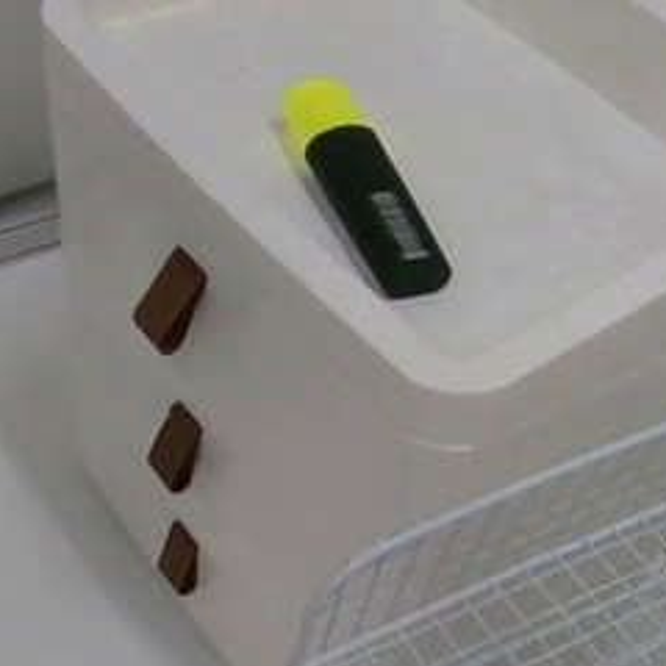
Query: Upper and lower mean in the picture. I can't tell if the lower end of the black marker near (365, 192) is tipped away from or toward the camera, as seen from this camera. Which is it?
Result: toward the camera
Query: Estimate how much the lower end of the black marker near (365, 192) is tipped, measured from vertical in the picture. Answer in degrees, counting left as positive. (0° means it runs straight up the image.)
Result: -30
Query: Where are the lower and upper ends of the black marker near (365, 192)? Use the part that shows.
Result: (426, 297) and (300, 81)
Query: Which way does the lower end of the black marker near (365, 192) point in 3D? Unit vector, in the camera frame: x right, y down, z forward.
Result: (0.36, 0.68, -0.64)
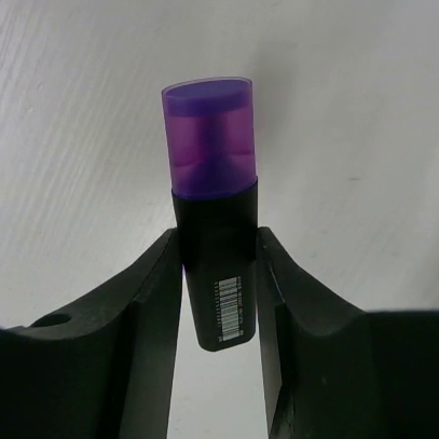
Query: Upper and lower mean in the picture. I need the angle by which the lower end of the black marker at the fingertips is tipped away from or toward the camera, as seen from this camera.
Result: 36 deg away from the camera
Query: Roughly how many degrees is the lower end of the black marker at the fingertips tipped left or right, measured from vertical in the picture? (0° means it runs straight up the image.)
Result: 4 deg right
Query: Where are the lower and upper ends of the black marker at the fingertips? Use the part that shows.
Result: (227, 349) and (209, 79)
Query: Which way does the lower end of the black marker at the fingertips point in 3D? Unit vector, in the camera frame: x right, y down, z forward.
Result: (0.06, 0.83, 0.55)
